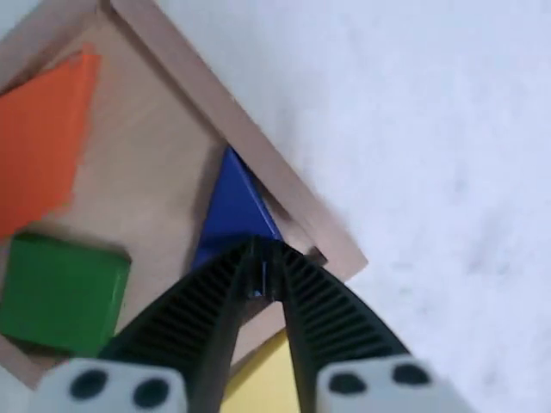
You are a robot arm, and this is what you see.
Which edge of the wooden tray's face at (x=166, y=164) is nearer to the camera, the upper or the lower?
Upper
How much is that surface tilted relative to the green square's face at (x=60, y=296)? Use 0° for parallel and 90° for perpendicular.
3°
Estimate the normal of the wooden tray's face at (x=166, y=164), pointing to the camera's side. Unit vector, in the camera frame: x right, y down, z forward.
(-0.05, 0.26, -0.96)
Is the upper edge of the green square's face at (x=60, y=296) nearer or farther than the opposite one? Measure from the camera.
Nearer
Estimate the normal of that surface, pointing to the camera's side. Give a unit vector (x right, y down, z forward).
(0.00, 0.22, -0.98)
